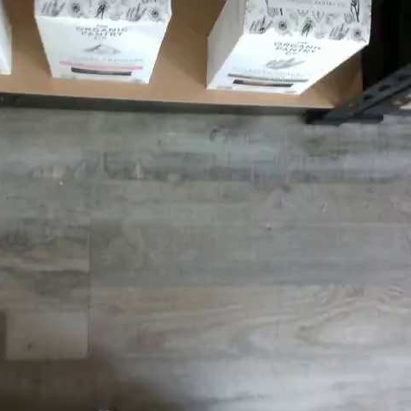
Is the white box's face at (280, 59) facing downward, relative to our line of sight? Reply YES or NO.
YES
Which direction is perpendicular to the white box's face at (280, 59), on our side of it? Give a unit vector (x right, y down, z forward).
[-0.05, 1.00, -0.08]
